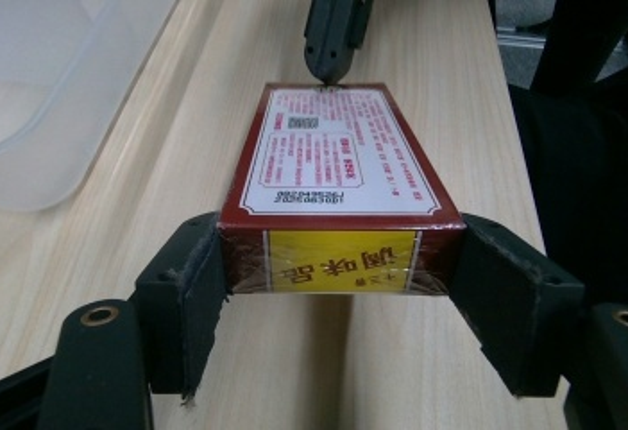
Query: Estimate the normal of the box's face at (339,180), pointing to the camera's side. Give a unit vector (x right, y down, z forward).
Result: (0.01, -0.78, -0.62)
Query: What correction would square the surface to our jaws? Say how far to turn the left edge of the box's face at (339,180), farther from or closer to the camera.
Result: 0°.
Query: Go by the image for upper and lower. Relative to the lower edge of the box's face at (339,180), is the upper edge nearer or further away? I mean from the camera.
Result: Further away.
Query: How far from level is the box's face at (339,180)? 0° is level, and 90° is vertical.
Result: 22°.
